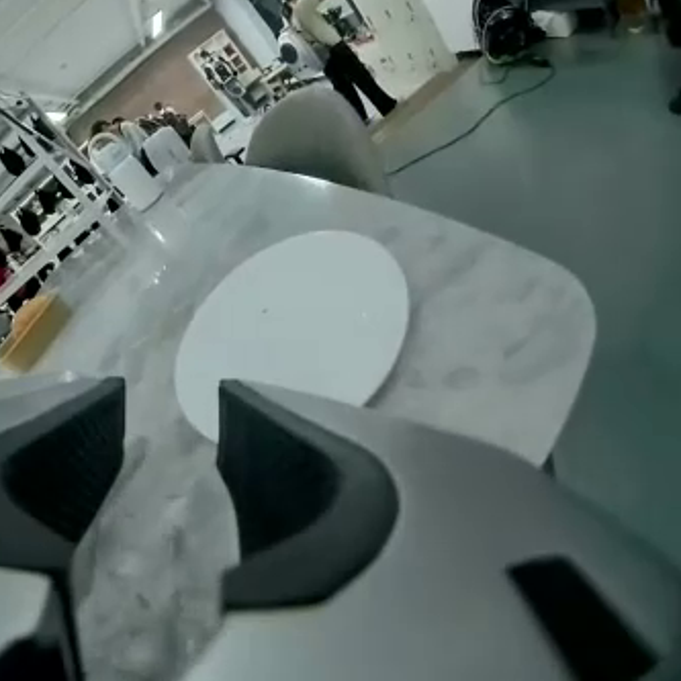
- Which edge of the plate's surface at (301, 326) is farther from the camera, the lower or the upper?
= The upper edge
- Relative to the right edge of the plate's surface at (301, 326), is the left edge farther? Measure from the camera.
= Yes
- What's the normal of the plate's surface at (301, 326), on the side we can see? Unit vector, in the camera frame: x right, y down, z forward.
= x=-0.34, y=-0.50, z=-0.80
